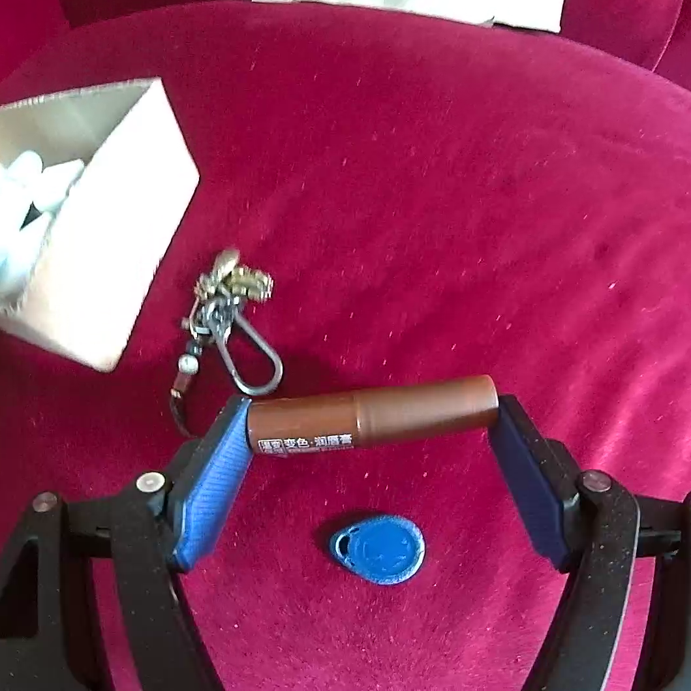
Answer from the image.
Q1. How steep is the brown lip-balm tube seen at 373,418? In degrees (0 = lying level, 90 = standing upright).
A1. 1°

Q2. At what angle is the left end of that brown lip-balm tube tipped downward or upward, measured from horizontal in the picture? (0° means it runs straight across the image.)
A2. 8° downward

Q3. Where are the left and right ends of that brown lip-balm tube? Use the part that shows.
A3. 247,432 and 497,396

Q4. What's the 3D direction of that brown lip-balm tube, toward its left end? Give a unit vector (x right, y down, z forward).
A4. [-0.99, 0.13, 0.02]

